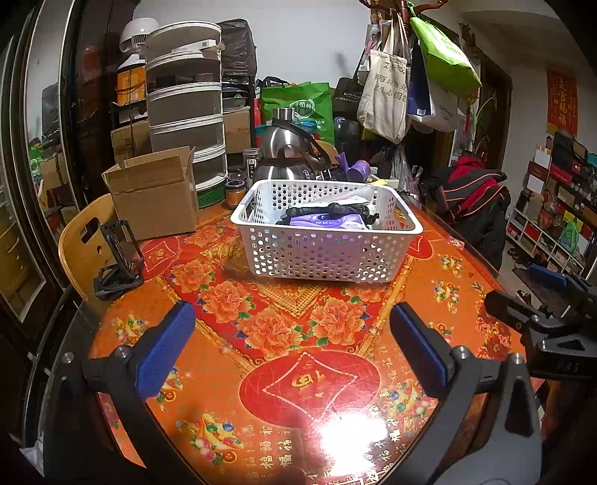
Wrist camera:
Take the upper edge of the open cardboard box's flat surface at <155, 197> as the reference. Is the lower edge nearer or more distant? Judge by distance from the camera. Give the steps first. Normal (right, down, forward): [0.31, 0.58, -0.75]
Result: more distant
